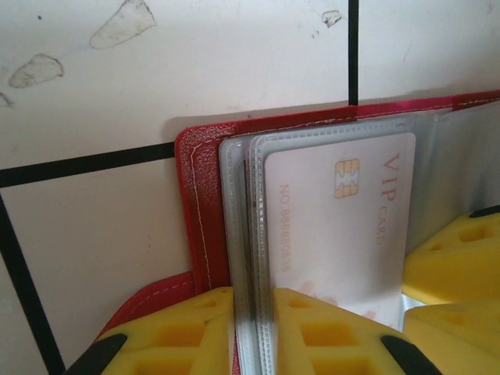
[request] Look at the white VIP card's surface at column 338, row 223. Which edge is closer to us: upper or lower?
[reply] Upper
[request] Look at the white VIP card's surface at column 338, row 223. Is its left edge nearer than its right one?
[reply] Yes
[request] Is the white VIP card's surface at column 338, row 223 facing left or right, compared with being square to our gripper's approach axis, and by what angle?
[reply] 23 deg right
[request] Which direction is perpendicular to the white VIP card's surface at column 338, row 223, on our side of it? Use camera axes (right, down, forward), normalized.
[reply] (0.38, 0.25, -0.89)
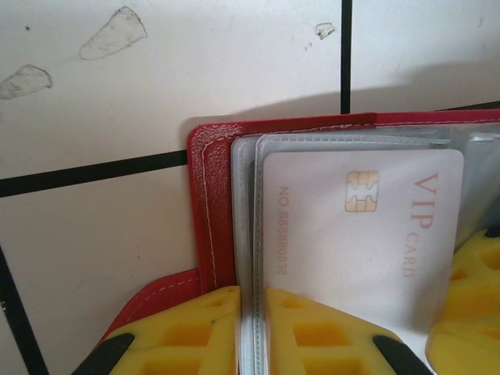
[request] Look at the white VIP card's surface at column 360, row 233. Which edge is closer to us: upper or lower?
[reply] Upper
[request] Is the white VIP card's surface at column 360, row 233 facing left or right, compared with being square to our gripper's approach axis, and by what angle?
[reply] 5 deg right
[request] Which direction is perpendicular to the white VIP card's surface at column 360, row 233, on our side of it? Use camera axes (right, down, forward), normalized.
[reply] (0.08, 0.23, -0.97)
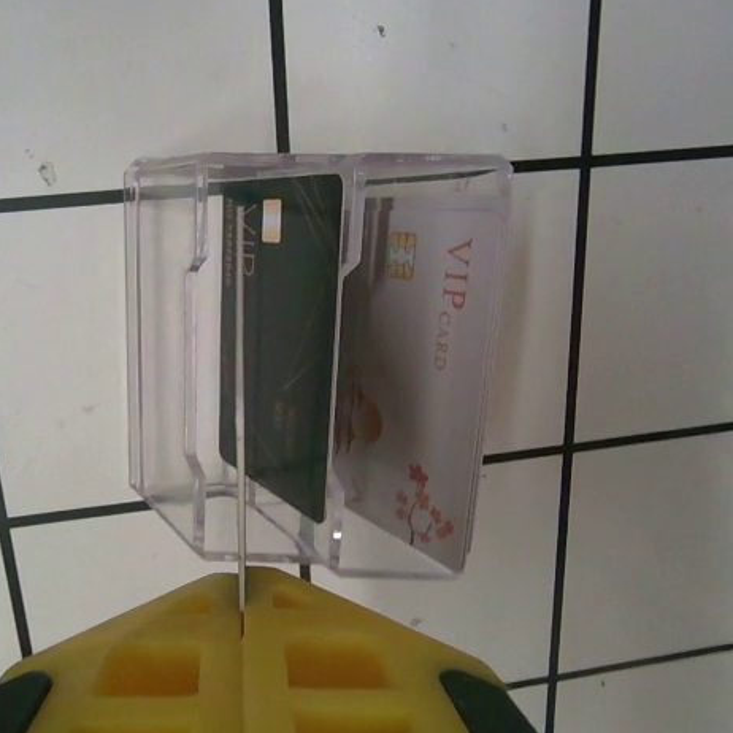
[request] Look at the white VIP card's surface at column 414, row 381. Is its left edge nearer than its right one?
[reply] No
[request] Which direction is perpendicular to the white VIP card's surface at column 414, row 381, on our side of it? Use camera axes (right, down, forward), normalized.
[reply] (-0.74, 0.14, -0.66)
